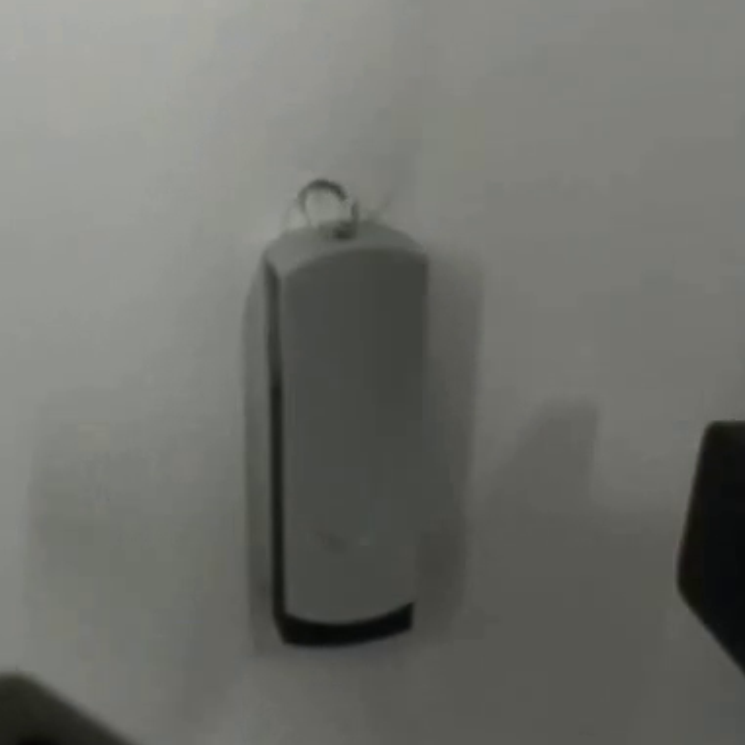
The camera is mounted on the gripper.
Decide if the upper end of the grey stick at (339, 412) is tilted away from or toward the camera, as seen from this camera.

toward the camera

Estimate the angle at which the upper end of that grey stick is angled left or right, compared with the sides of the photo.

left by 1°

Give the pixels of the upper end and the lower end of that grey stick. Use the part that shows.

(336, 180) and (342, 647)

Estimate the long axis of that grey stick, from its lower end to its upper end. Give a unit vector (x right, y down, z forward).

(0.00, -0.95, -0.31)

